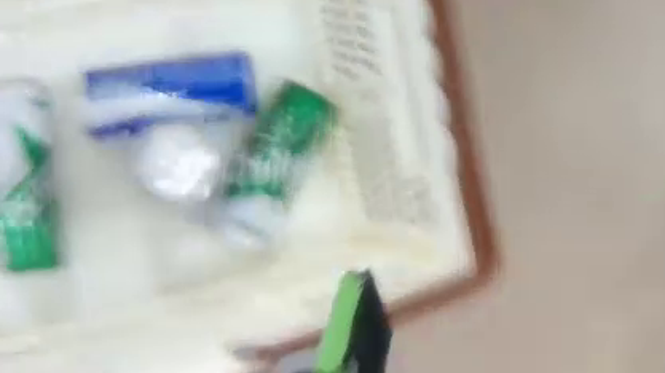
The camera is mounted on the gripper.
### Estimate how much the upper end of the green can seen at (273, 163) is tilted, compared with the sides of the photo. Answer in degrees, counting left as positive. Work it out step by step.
Ends: upper (312, 89); lower (237, 237)
Result: -27

